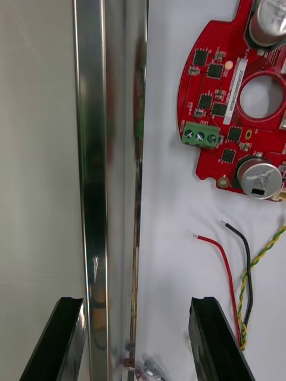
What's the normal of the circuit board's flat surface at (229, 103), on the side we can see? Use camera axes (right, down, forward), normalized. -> x=-0.20, y=0.28, z=-0.94
